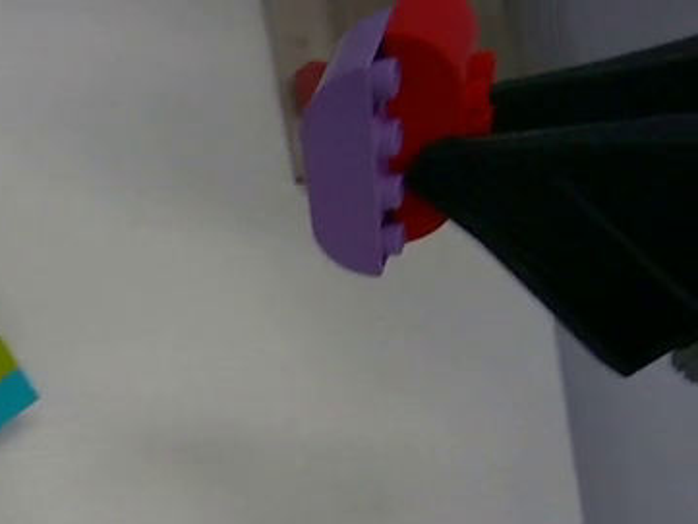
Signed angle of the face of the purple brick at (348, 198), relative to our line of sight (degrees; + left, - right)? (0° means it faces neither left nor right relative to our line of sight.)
4

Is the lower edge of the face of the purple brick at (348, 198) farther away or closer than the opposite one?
farther away

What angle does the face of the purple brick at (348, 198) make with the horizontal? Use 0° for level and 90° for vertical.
78°

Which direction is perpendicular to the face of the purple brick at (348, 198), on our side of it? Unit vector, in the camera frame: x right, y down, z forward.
(-0.06, 0.64, -0.77)

